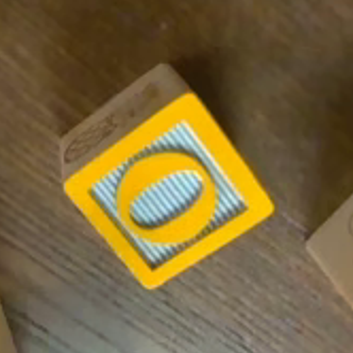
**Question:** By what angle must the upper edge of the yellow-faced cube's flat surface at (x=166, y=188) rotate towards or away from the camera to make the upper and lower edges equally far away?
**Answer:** turn it 20° away from the camera

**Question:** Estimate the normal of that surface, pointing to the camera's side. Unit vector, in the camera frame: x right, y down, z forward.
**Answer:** x=0.16, y=0.33, z=-0.93

